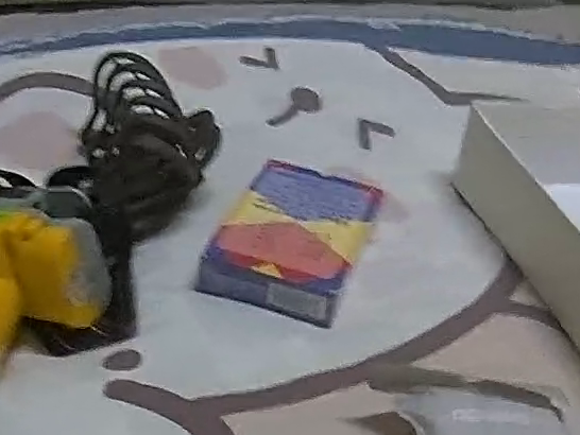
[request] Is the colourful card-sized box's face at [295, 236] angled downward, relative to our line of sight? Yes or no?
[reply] no
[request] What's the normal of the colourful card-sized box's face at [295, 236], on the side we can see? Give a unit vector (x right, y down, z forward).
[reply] x=0.12, y=-0.81, z=-0.57
